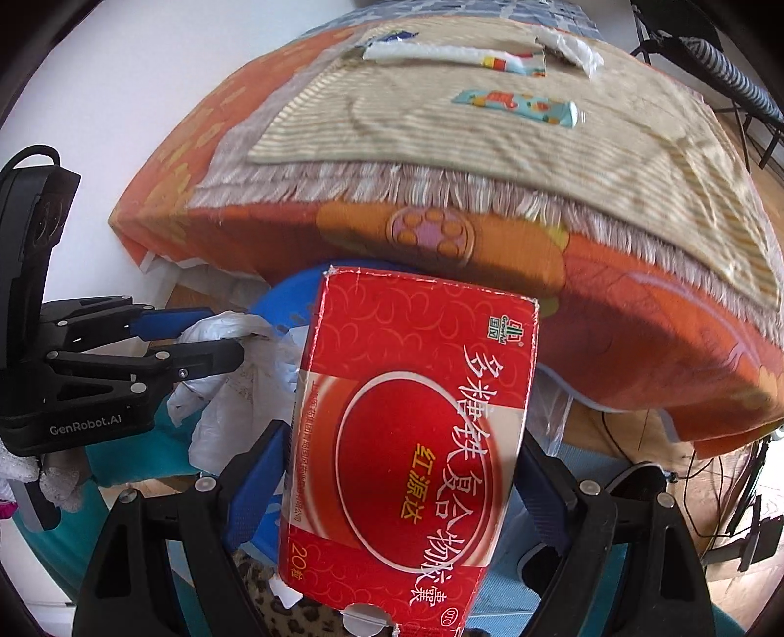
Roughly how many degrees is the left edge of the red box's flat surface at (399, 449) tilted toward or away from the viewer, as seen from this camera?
away by 6 degrees
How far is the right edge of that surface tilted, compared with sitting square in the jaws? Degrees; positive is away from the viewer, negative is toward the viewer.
-7
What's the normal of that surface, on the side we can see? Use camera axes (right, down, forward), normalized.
(-0.12, -0.26, -0.96)
